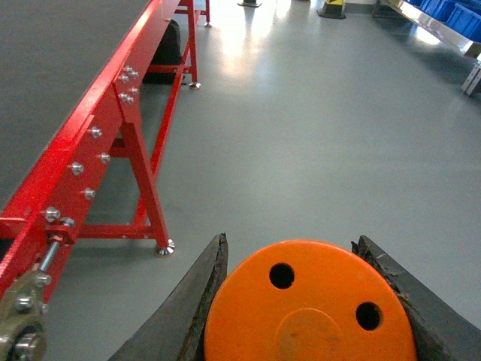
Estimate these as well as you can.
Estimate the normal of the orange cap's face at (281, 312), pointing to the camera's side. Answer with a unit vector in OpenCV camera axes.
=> (-0.12, -0.41, -0.90)
